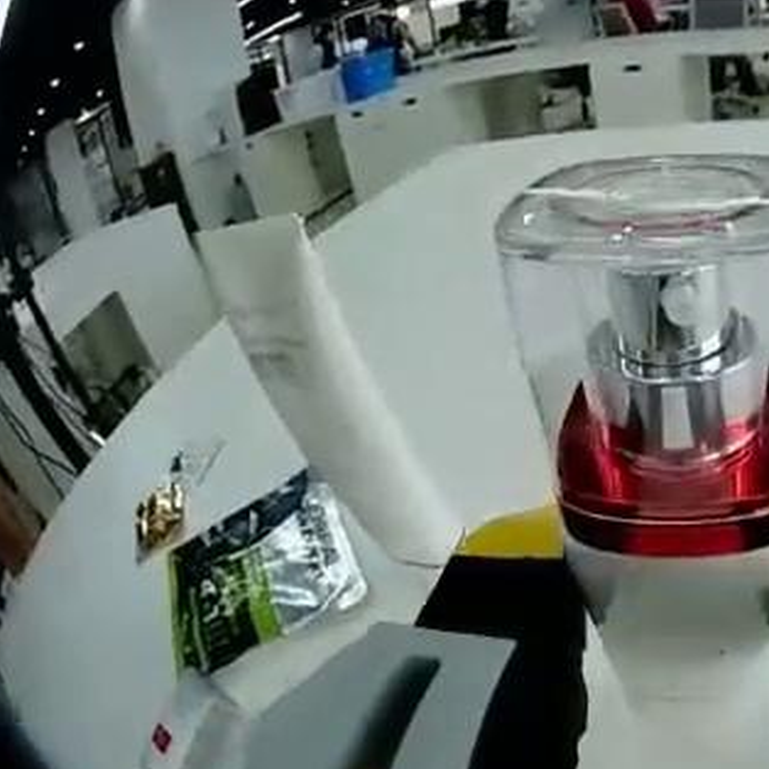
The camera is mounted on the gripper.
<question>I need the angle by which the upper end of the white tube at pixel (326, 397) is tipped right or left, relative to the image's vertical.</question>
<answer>29 deg left</answer>
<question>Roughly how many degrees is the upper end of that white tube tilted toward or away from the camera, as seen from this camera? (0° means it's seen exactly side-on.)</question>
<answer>32 deg toward the camera</answer>
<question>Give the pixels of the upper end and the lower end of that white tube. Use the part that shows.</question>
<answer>(243, 212) and (442, 564)</answer>
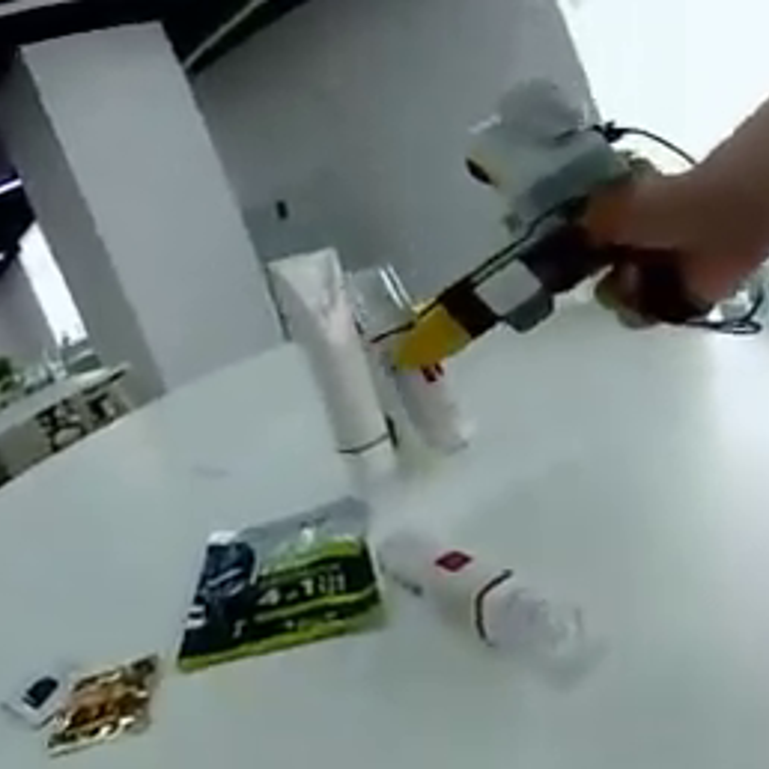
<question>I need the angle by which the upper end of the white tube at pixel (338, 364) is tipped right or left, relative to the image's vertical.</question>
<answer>19 deg left</answer>
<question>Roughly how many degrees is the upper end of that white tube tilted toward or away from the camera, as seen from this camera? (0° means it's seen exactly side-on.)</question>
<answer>9 deg toward the camera</answer>
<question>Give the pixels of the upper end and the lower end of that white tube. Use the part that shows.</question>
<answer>(298, 255) and (375, 475)</answer>
